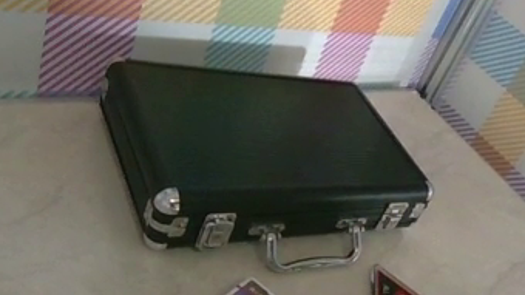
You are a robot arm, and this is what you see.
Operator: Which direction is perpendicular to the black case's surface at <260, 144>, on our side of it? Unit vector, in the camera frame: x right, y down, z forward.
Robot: (0.31, -0.76, -0.57)
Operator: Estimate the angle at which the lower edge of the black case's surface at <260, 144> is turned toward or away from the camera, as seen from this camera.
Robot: toward the camera by 53 deg
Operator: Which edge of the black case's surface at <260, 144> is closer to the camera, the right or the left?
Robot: the left edge
